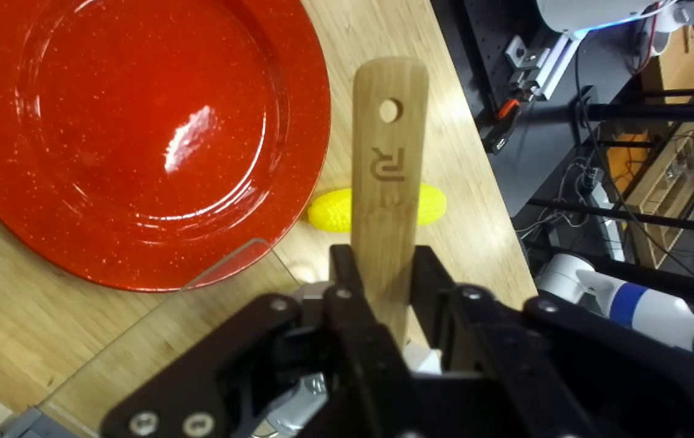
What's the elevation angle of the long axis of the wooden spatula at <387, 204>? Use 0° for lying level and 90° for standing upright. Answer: 3 deg
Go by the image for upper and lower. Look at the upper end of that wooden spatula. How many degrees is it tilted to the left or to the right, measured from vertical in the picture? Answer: 0 deg
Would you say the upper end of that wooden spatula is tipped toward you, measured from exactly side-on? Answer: Yes
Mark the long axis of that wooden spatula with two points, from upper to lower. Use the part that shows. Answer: <387, 57> and <386, 347>
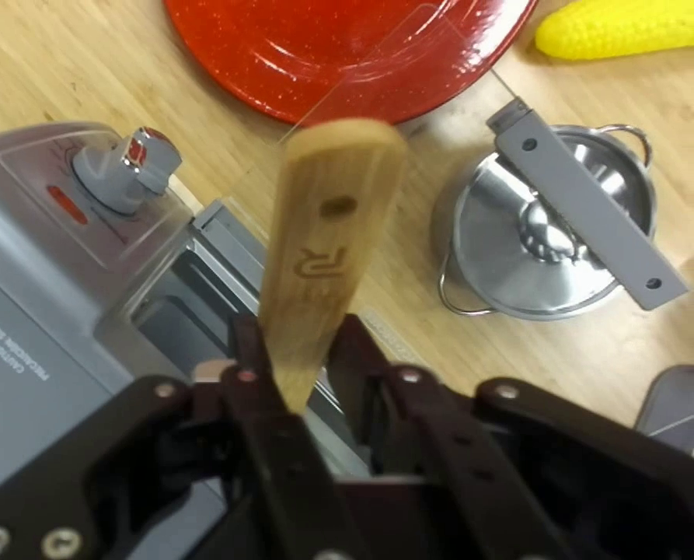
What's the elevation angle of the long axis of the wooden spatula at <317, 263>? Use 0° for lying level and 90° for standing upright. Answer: 35 deg
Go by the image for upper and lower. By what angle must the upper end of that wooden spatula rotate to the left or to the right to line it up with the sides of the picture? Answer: Turn it 16 deg left
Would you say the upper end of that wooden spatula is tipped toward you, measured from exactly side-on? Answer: Yes
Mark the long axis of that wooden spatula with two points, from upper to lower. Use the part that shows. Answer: <359, 116> and <276, 404>
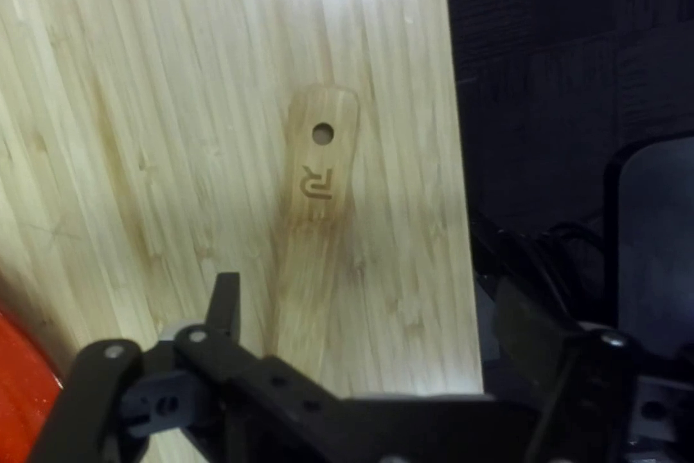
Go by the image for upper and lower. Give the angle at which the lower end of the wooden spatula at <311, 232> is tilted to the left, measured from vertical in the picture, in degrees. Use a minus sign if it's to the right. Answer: 6
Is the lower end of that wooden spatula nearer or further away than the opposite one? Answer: Further away
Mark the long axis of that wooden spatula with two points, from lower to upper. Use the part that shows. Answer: <297, 377> and <325, 86>
